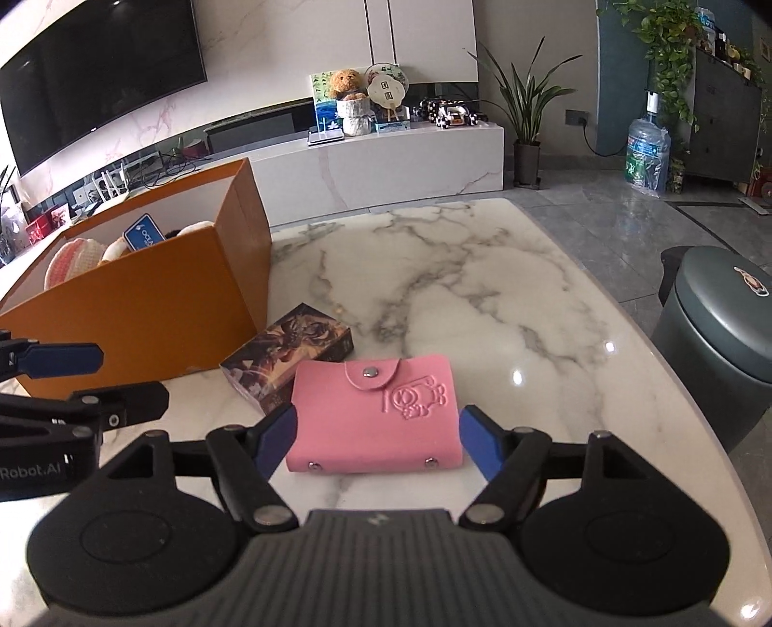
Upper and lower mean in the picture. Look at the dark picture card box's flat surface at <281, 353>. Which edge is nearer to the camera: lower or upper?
lower
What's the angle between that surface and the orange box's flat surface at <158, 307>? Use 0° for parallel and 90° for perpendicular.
89 deg
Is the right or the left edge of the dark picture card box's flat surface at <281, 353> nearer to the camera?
right
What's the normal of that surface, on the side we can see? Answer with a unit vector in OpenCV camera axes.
[-0.09, -0.76, -0.65]
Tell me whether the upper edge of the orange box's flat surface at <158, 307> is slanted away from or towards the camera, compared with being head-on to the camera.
towards
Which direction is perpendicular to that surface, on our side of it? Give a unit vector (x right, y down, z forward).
[0.24, 0.60, -0.77]
